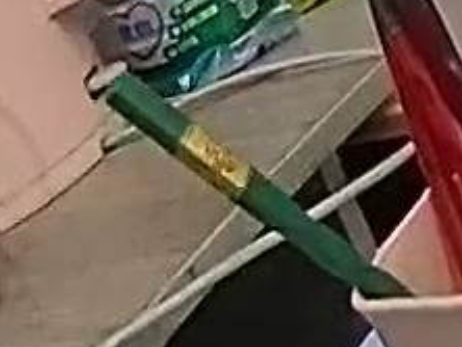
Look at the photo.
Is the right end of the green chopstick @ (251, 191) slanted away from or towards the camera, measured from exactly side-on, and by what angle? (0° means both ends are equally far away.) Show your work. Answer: Ends: right (400, 304); left (106, 77)
Axis, left to right (right, down, forward): (0.78, 0.57, 0.24)
Result: away from the camera by 15 degrees
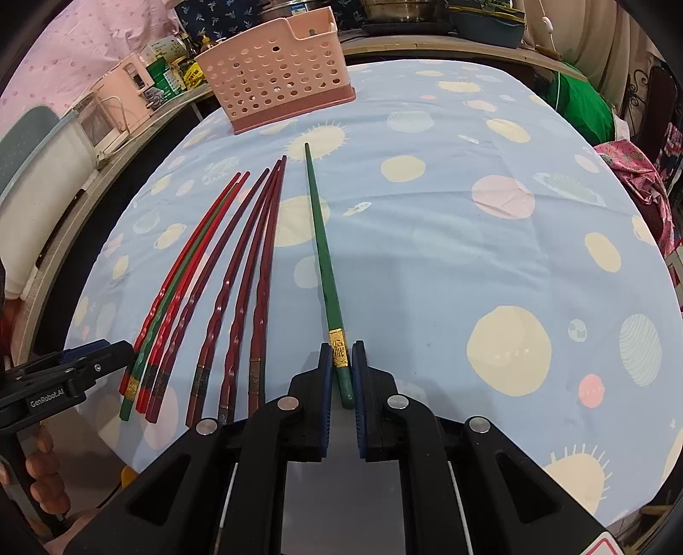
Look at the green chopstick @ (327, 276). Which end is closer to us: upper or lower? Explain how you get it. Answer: Ends: upper (306, 143); lower (349, 409)
Axis, lower to upper (right, down, forward): (-0.16, -0.81, 0.57)
Result: the lower end
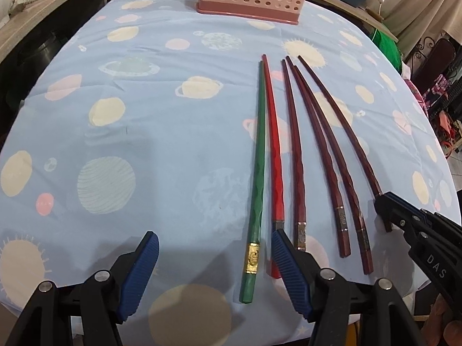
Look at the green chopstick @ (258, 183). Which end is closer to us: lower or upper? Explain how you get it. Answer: Ends: upper (261, 61); lower (245, 303)
Axis, lower to upper (right, down, forward): (0.12, -0.88, 0.46)
Result: the lower end
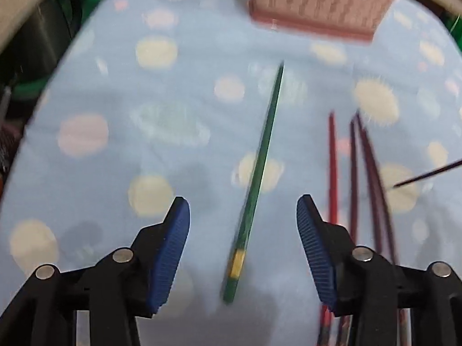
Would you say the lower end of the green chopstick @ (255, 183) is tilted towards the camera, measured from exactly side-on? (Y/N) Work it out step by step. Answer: Ends: lower (226, 303); upper (281, 61)
Axis, upper to lower (right, down, forward): (-0.25, 0.88, -0.41)
Result: Y
